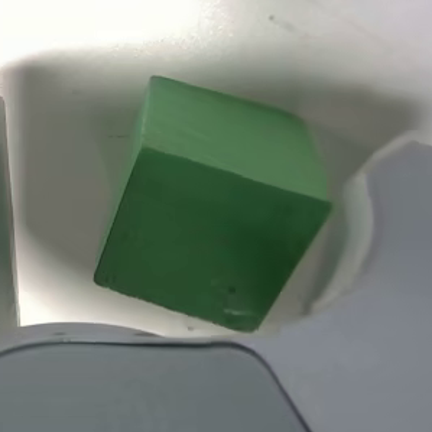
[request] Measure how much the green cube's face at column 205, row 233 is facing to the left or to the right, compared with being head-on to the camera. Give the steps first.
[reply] Normal (right, down, forward): [0.06, 0.52, -0.85]
Result: 3° right
